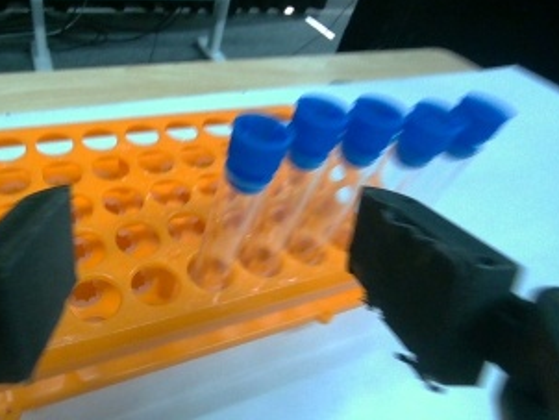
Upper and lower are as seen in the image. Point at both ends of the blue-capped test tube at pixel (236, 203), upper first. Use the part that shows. (269, 116) and (203, 288)
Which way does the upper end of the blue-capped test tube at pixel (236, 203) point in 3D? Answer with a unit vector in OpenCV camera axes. x=0.31, y=-0.61, z=-0.73
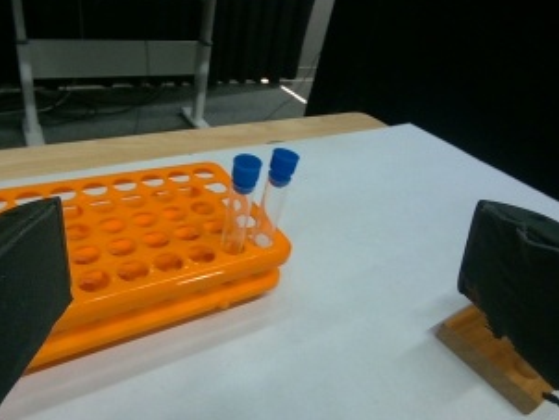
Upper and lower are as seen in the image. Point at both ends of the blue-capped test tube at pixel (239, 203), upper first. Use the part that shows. (249, 154) and (230, 253)
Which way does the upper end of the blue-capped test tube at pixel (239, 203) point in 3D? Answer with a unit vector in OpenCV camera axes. x=0.20, y=-0.73, z=-0.65
